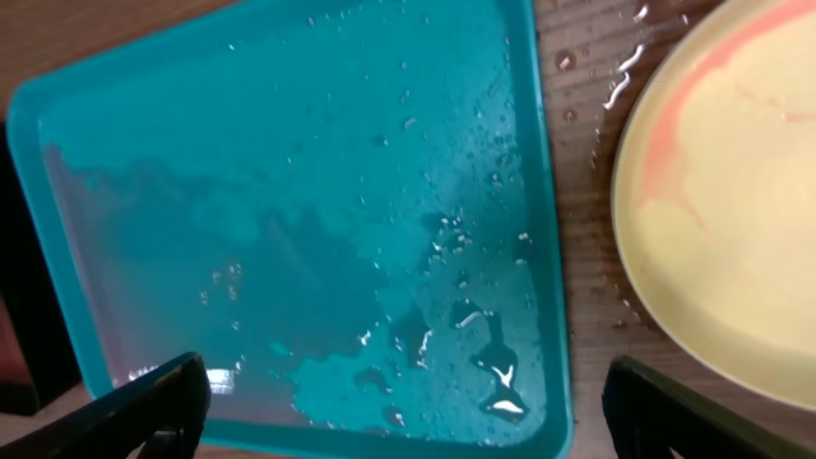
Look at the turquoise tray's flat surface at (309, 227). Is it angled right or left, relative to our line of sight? Left.
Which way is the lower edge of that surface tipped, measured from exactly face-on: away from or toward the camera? Away from the camera.
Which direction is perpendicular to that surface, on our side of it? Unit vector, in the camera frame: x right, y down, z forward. [-0.33, 0.21, -0.92]
